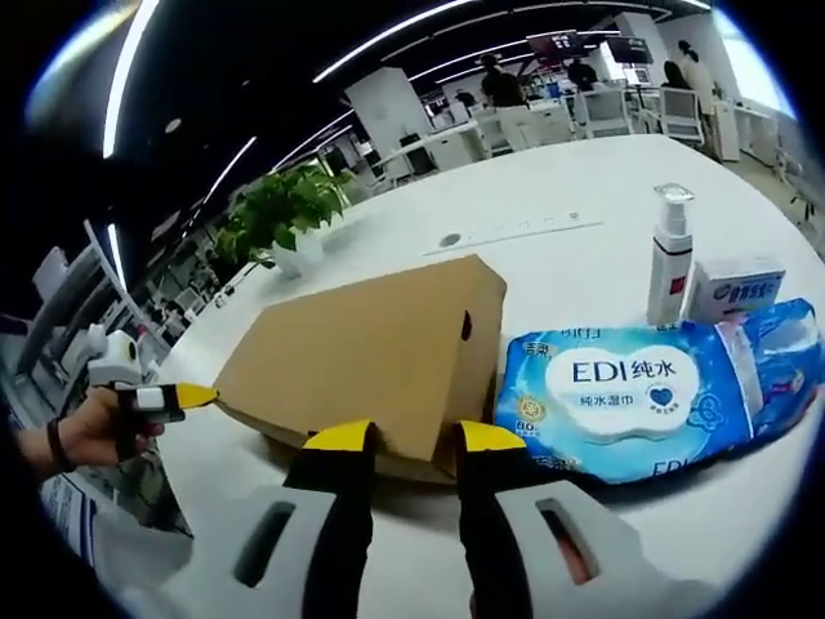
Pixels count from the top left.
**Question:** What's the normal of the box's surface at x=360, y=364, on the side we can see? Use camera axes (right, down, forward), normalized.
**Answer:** (-0.45, -0.66, -0.60)

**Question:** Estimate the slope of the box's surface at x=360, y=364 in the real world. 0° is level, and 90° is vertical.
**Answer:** 4°.

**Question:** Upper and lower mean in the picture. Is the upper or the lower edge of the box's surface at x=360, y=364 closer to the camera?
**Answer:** Lower.

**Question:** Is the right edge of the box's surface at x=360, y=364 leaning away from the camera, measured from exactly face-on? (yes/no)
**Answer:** No.

